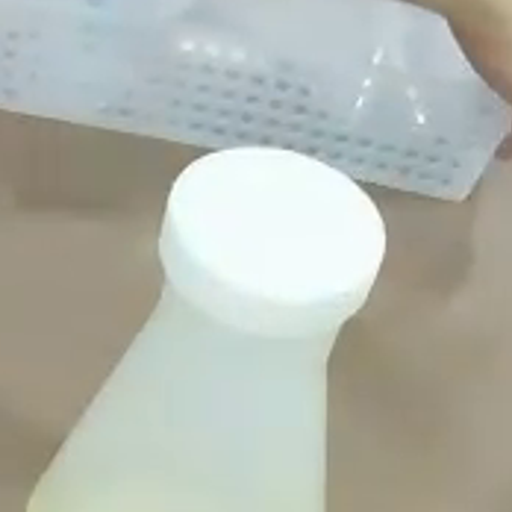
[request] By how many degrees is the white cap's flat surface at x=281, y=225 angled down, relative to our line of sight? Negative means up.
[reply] -48
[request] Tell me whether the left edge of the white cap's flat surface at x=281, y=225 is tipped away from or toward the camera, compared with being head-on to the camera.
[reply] Toward.
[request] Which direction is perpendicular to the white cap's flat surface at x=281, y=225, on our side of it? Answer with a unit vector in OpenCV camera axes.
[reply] x=0.20, y=-0.71, z=-0.67
